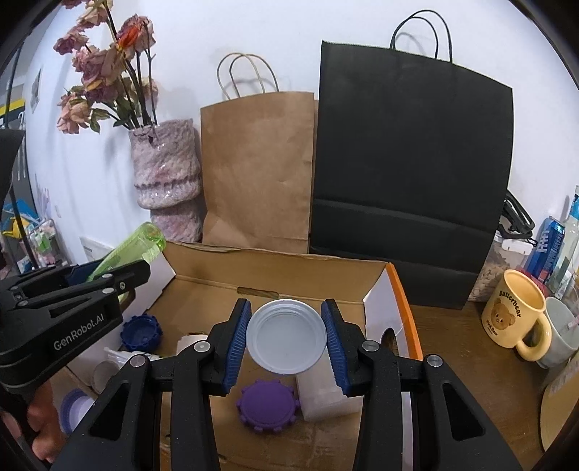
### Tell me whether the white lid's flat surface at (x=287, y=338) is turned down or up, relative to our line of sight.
up

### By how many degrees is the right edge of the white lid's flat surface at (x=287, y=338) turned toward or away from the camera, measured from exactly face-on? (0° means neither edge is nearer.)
1 deg toward the camera

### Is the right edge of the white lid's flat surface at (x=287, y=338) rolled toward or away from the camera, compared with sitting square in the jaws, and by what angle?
1 deg toward the camera

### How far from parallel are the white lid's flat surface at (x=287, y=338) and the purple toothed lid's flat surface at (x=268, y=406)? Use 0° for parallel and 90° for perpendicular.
19 deg

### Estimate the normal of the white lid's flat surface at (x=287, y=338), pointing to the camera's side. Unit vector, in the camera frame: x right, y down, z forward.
[-0.01, -0.65, -0.76]

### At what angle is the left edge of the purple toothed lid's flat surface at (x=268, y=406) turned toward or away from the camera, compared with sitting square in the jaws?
0 deg

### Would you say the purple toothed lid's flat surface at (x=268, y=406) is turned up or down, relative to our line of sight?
up

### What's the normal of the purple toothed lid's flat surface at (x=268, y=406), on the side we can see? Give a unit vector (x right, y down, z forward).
[0.01, -0.86, -0.51]

